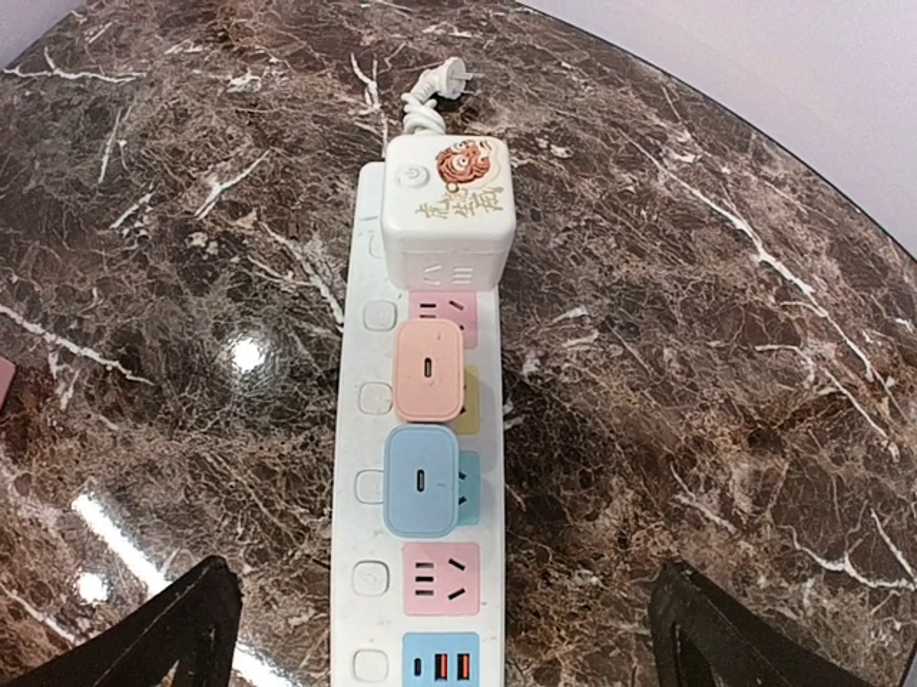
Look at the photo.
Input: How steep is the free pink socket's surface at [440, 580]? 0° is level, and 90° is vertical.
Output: 0°
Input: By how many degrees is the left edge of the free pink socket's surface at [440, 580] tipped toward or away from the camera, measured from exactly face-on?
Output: toward by 2°
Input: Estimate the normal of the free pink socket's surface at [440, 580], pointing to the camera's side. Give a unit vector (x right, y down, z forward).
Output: [0.07, -0.36, -0.93]
